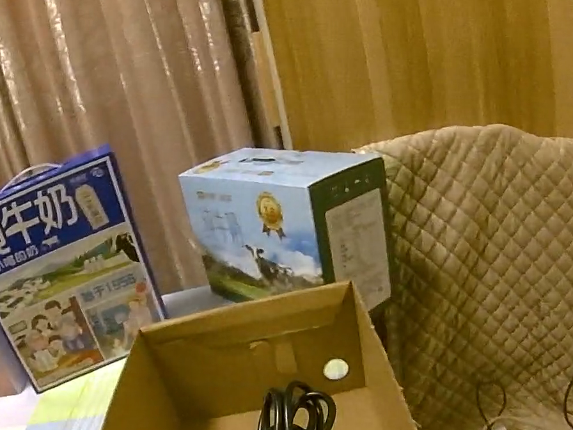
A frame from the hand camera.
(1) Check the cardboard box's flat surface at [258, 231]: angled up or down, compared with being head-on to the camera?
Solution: Down
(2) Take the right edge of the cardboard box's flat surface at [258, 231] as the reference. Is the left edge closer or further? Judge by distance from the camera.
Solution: Further
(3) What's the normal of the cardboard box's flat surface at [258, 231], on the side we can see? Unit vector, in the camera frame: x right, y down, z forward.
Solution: (-0.73, 0.33, -0.59)
